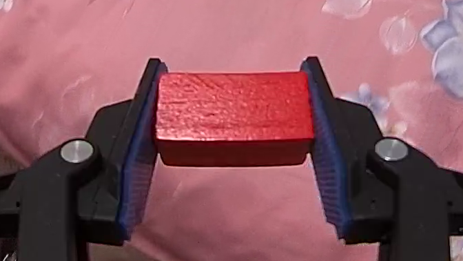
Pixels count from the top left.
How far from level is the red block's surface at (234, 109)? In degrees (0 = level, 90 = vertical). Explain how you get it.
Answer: Normal (right, down, forward): [-0.01, -0.35, -0.94]
Up: [0.09, -0.41, -0.91]
Result: 7°
